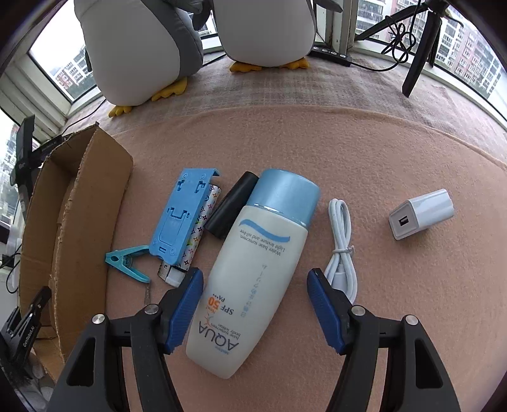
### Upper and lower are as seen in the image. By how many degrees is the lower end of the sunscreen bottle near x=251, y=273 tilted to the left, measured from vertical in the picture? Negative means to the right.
25

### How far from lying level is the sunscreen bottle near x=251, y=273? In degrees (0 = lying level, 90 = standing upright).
2 degrees

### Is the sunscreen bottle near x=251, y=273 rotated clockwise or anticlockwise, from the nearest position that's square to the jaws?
clockwise

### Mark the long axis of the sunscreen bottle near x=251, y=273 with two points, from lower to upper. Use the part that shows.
x=204, y=370 and x=296, y=173

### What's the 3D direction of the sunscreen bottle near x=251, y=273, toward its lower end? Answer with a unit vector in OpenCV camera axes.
x=-0.42, y=0.88, z=-0.23

